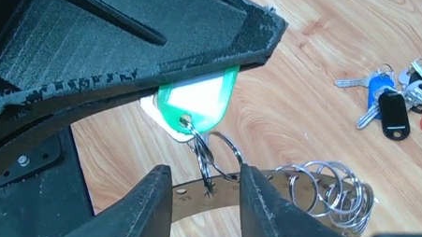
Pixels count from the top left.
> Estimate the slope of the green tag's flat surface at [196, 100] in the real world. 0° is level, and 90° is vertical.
38 degrees
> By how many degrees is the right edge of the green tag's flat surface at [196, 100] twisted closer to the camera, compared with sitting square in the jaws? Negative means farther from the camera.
0
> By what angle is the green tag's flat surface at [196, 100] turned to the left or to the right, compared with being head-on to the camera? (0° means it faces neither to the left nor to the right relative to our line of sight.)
left by 2 degrees
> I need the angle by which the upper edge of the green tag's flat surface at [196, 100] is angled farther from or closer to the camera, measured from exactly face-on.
farther by 4 degrees
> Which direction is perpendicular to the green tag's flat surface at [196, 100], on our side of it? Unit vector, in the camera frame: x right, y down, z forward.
[-0.01, -0.03, -1.00]
